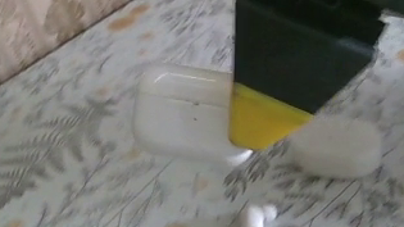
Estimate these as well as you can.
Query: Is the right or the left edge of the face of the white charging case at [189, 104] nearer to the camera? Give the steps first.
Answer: Normal (right, down, forward): (-0.16, 0.47, -0.87)
Result: right
